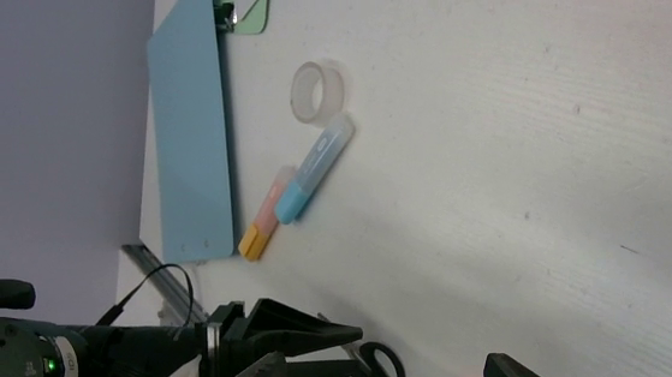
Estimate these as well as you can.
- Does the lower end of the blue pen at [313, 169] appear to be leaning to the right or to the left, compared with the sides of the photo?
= left
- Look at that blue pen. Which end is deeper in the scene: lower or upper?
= lower
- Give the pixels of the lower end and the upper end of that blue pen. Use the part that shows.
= [278, 221] and [348, 117]
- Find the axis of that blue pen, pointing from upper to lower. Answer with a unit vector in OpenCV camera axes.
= [-0.52, 0.70, 0.48]
